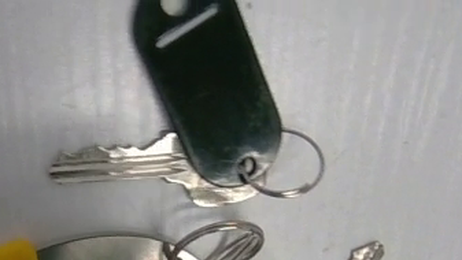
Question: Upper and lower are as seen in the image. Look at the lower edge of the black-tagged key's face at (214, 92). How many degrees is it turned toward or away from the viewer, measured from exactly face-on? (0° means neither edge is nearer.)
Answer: away by 2 degrees

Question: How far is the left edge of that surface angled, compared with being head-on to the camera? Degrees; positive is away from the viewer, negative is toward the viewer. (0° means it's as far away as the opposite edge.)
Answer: -19

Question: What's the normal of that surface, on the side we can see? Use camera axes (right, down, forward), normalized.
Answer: x=0.35, y=0.09, z=-0.93

